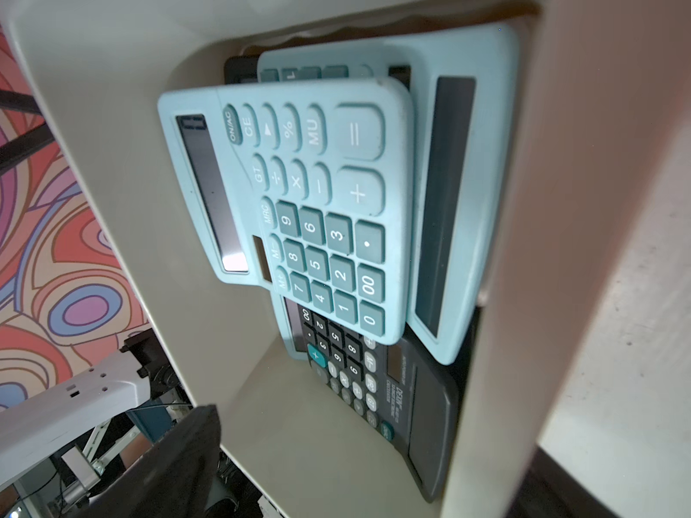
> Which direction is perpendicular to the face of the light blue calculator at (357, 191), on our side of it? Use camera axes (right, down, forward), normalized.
x=-0.53, y=0.46, z=-0.71
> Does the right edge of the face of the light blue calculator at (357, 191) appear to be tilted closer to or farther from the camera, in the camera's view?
closer
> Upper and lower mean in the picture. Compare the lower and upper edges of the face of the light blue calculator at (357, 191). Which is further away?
lower
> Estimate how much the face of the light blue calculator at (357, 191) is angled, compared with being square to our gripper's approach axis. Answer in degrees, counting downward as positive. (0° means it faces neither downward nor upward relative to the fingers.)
6
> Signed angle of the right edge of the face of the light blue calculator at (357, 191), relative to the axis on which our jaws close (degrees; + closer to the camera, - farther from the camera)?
30
